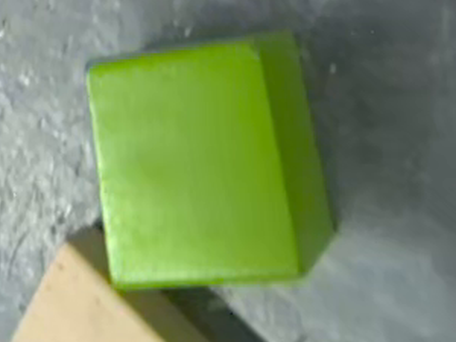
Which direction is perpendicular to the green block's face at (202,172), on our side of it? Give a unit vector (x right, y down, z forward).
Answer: (-0.26, 0.15, -0.96)
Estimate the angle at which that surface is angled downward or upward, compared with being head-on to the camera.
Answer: 9° down
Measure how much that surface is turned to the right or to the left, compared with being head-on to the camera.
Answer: 16° left
